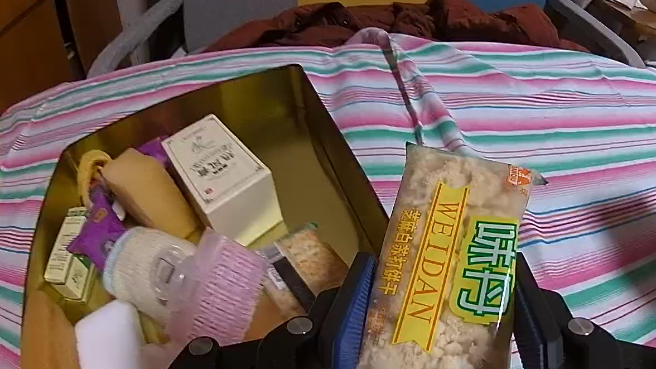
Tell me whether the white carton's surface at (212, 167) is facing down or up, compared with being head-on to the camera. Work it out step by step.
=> Normal (right, down, forward): x=-0.10, y=-0.69, z=-0.71
Result: up
